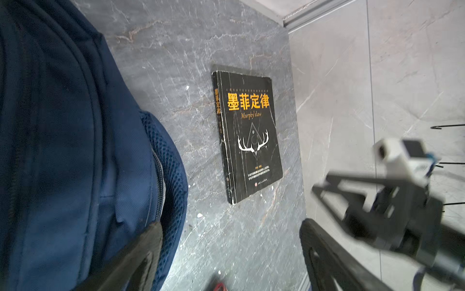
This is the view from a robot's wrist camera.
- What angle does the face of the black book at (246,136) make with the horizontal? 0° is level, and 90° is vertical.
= 2 degrees.
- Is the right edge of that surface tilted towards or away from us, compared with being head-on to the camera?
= Away from us.
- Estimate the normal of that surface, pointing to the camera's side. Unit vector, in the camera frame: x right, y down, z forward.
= [0.68, -0.02, -0.73]
